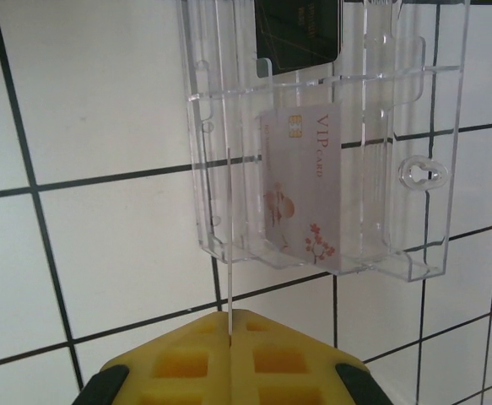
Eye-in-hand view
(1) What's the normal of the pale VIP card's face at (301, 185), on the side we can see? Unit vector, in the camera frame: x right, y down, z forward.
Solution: [-0.76, 0.18, -0.62]
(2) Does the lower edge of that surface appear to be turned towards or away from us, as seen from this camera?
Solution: Away.
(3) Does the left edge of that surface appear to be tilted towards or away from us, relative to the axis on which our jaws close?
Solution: Away.
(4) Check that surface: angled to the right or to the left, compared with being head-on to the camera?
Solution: Left.
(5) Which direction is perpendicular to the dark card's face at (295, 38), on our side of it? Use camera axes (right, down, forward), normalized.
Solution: [-0.76, 0.19, -0.62]
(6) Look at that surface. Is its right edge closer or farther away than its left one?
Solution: Closer.
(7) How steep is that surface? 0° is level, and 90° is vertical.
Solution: 73°.
